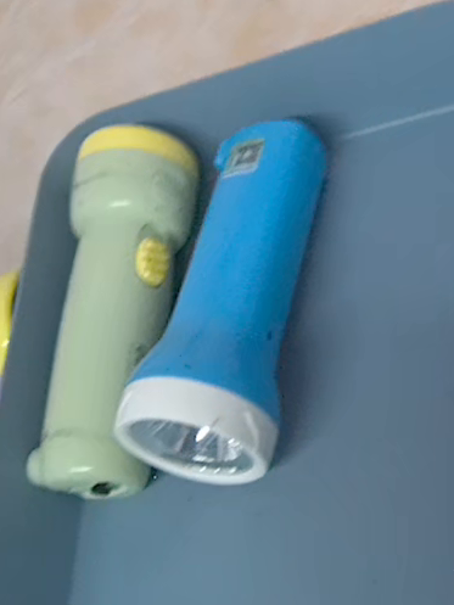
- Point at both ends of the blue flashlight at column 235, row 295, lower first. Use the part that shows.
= column 184, row 478 and column 285, row 117
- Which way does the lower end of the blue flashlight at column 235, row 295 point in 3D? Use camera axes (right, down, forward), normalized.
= (-0.25, 0.84, -0.48)
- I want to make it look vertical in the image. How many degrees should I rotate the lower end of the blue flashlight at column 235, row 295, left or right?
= turn it right by 16 degrees
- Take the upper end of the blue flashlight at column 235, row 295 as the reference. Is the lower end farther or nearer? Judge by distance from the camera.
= nearer
